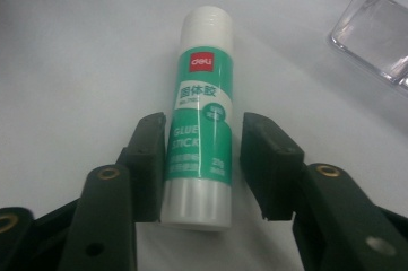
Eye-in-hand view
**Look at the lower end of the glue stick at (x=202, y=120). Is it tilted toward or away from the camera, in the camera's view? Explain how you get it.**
Ends: lower (x=198, y=229); upper (x=206, y=6)
Axis, upper to lower (right, down, forward): [-0.03, 0.93, -0.37]
Result: toward

